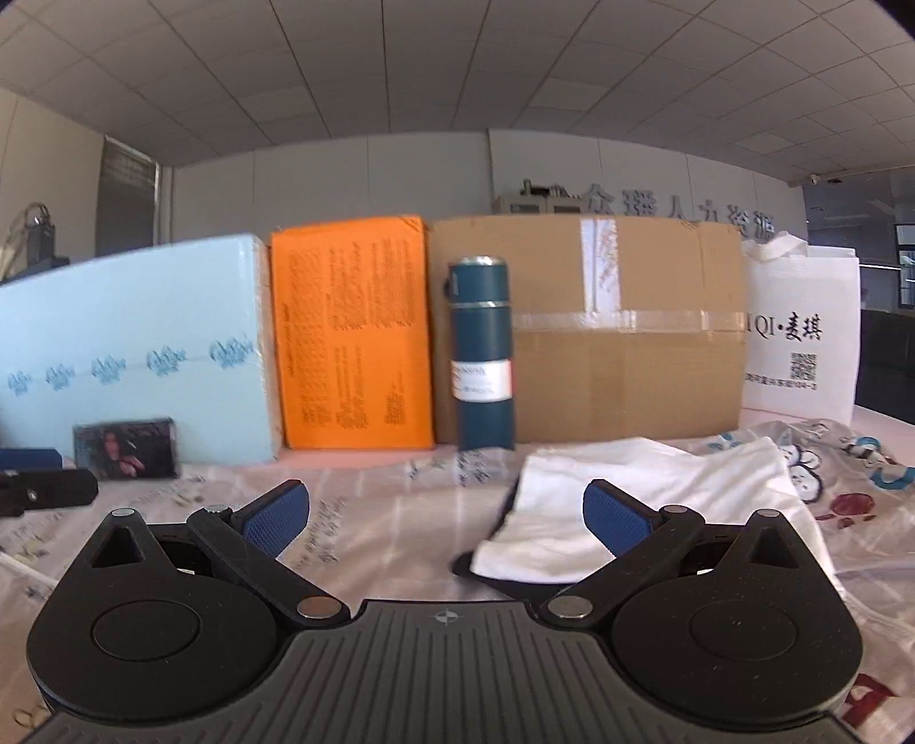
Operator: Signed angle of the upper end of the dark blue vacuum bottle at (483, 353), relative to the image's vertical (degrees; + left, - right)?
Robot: 2
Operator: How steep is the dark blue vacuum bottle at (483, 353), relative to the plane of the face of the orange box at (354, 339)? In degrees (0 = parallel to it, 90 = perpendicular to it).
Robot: 1 degree
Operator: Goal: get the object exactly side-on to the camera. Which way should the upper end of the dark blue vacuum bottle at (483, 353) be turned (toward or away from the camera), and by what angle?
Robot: turn it away from the camera by 7 degrees
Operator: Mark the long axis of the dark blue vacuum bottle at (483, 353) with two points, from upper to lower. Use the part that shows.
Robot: (479, 256) and (486, 450)
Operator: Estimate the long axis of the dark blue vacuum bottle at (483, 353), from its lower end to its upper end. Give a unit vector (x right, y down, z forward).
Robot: [-0.04, -0.99, -0.16]
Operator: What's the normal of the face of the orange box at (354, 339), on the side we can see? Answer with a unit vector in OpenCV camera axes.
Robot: [-0.05, 0.14, -0.99]
